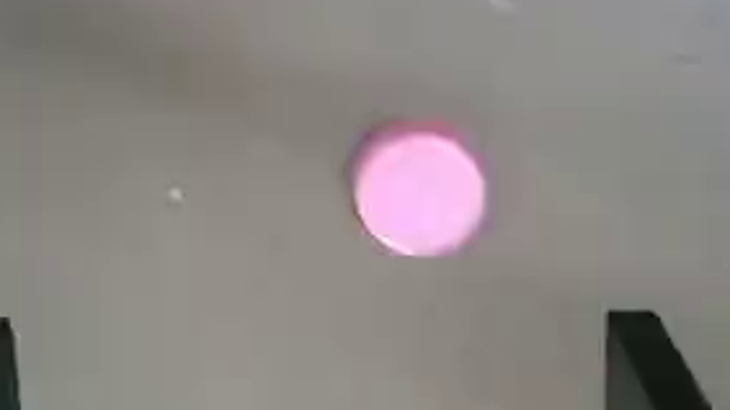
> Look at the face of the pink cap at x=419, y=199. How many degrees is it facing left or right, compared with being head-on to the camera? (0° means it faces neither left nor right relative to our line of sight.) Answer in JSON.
{"direction": "right", "degrees": 3}
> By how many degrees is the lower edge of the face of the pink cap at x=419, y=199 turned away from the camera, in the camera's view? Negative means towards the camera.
18
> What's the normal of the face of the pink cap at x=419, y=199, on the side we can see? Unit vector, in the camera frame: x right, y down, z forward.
[0.00, 0.31, -0.95]
